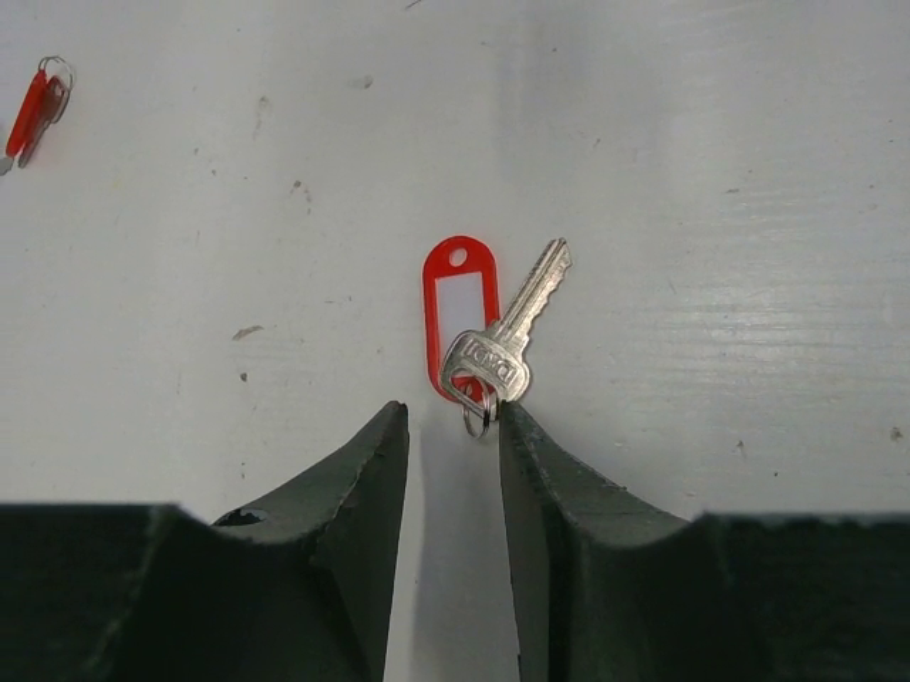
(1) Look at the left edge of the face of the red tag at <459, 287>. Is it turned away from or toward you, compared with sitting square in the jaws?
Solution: Away
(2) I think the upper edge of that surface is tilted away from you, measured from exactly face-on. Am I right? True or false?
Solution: True
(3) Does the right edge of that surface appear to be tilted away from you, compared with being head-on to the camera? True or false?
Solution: False
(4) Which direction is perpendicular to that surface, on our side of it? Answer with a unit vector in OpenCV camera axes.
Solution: x=-0.45, y=-0.12, z=-0.88
